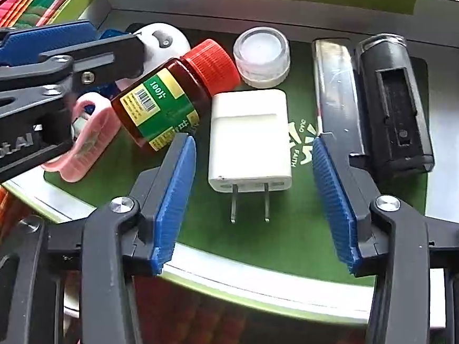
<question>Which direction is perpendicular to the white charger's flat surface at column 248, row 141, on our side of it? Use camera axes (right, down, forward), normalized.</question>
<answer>x=-0.16, y=-0.29, z=-0.94</answer>
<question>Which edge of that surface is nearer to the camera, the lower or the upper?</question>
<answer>Lower.</answer>
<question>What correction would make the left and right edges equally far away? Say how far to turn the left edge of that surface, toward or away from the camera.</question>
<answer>Turn it toward the camera by 6 deg.</answer>
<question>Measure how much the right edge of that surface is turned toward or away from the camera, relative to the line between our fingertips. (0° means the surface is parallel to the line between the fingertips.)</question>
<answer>Toward by 6 deg.</answer>
